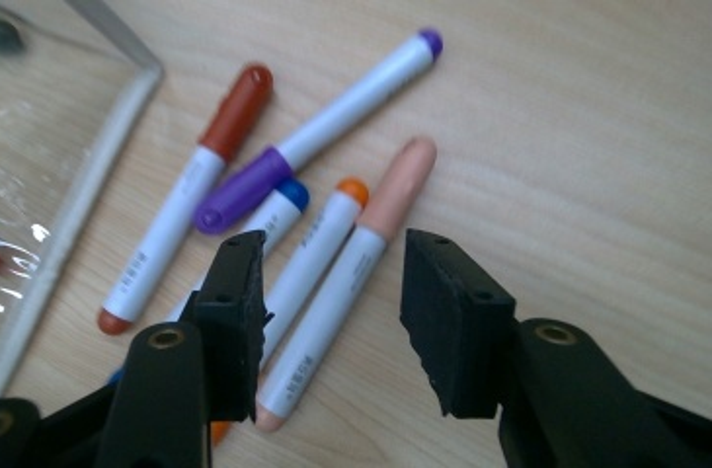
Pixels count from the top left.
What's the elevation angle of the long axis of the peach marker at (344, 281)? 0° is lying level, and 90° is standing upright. 1 degree
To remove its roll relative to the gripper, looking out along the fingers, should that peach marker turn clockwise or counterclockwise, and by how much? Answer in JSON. {"turn": "counterclockwise", "degrees": 33}
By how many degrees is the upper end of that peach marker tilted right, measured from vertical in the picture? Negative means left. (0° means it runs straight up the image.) 30
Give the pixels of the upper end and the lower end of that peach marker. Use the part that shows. (427, 138) and (259, 427)
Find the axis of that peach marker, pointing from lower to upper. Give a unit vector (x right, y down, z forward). (0.49, -0.85, 0.16)
